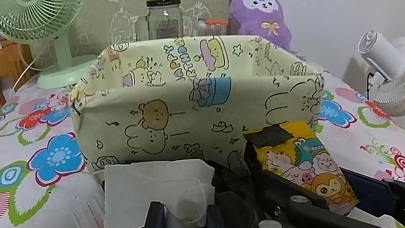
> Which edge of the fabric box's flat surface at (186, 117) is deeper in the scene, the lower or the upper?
The lower edge
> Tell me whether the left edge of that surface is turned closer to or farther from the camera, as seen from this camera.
Closer to the camera
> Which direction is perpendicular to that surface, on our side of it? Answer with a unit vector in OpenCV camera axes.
(0.19, 0.50, -0.85)
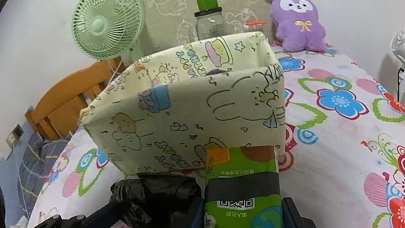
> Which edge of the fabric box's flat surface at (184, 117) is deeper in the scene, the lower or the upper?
The lower edge
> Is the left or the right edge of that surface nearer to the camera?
The right edge
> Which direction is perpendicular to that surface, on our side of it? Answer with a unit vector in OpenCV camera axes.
(-0.15, 0.57, -0.81)
